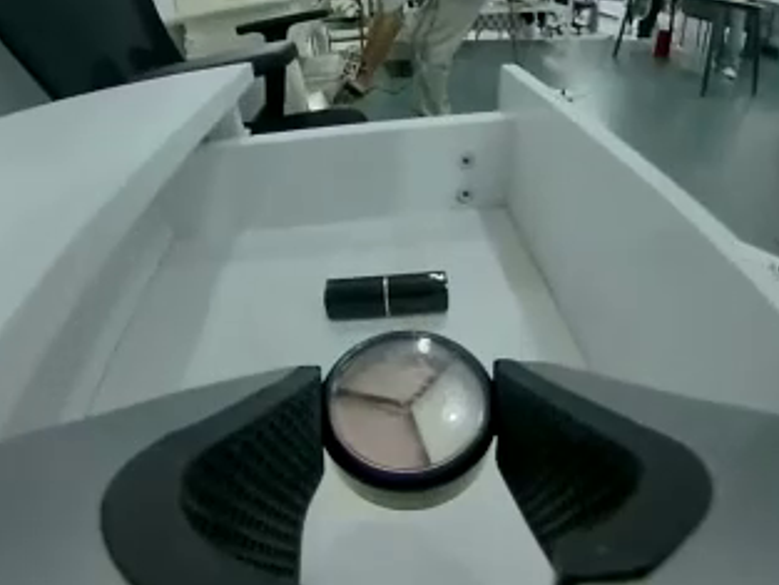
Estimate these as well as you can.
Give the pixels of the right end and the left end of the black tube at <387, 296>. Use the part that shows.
<448, 290> and <325, 301>
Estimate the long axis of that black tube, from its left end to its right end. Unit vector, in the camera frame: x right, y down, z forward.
x=1.00, y=-0.09, z=-0.03
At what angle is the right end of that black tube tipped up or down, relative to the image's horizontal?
up by 5°
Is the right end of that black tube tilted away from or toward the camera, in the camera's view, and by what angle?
toward by 2°
